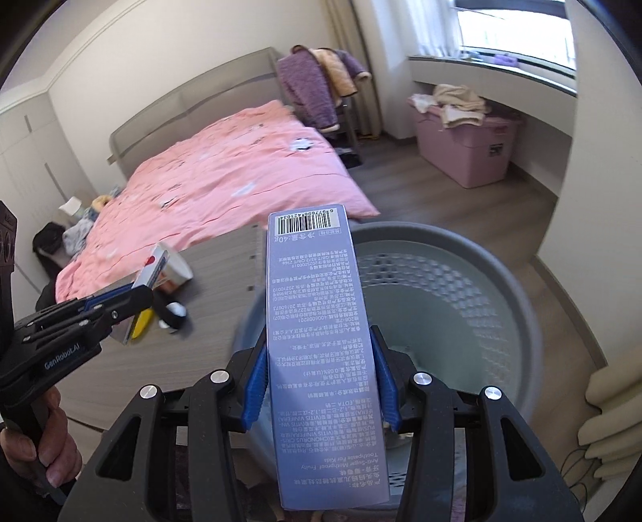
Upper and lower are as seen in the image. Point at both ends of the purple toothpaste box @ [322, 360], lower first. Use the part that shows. [336, 510] and [309, 206]
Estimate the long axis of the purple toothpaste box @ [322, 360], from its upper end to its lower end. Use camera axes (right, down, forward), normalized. [0.08, 0.83, -0.55]
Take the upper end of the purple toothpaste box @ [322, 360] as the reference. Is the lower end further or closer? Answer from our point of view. closer
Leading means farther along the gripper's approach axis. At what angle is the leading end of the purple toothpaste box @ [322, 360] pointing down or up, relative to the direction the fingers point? up by 43°
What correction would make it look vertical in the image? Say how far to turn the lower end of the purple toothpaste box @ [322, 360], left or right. turn it left by 5°
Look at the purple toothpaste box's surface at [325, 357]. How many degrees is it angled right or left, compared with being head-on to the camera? left by 4°
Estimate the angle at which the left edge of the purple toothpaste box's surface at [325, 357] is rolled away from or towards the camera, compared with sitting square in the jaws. away from the camera by 5°
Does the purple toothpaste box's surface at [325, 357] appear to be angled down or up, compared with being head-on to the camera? up
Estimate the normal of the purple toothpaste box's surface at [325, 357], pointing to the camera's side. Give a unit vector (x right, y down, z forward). [-0.08, -0.54, -0.84]
